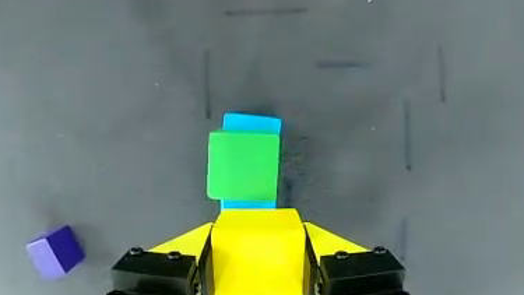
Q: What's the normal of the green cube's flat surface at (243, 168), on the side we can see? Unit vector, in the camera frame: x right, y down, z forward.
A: x=-0.01, y=0.12, z=-0.99
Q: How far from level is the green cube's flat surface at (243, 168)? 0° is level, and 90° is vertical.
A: 1°.
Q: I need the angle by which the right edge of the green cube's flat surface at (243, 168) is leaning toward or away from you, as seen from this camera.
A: 4° toward me.
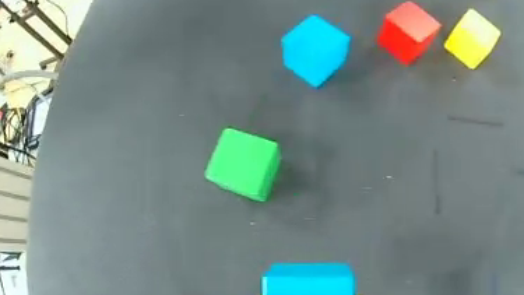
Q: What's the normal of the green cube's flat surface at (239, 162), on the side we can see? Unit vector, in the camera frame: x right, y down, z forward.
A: x=-0.16, y=-0.29, z=-0.94
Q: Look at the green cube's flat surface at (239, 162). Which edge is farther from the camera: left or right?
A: The left edge.
